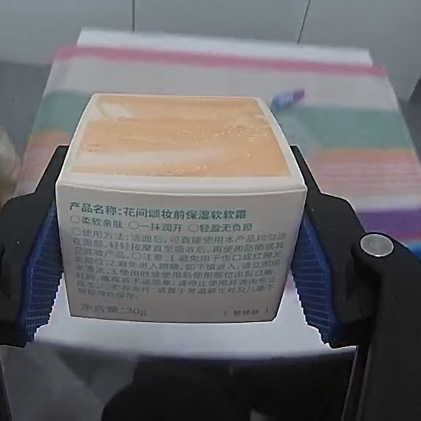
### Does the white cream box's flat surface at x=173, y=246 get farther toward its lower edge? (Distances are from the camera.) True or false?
True

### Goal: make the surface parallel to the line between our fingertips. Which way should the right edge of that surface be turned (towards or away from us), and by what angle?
Turn it 1 degree towards us

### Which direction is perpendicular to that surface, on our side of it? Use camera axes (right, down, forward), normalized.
[0.11, 0.52, -0.85]

